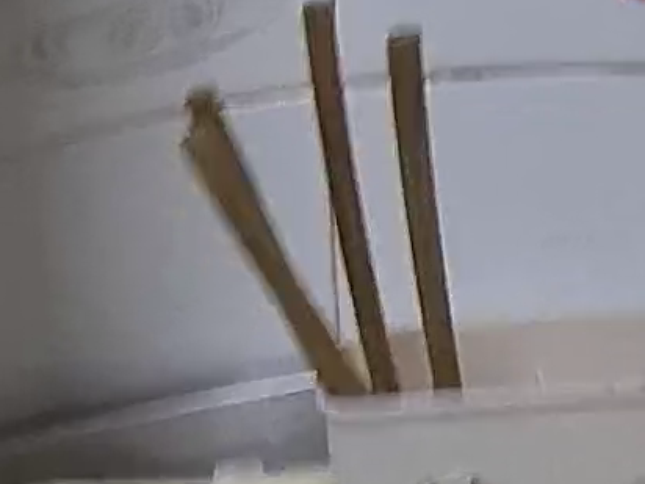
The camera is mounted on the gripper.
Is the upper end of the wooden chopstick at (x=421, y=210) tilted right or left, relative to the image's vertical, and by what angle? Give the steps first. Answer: Ends: upper (x=403, y=30); lower (x=449, y=390)
Result: left by 7°
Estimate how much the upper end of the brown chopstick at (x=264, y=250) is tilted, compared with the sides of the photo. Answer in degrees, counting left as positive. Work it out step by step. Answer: Ends: upper (x=184, y=98); lower (x=352, y=402)
Result: 29
